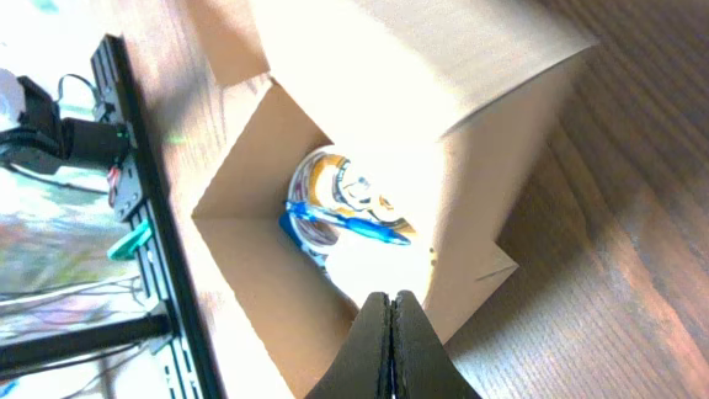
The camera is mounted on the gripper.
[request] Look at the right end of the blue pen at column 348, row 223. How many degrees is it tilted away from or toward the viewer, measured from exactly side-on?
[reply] toward by 33 deg
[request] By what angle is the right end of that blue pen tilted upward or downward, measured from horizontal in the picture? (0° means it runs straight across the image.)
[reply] down by 16 deg
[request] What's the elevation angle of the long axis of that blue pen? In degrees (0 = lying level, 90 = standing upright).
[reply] 4 deg
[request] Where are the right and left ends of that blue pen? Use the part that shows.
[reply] column 410, row 241 and column 285, row 205
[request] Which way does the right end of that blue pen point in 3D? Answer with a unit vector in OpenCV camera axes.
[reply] (0.82, 0.21, -0.53)
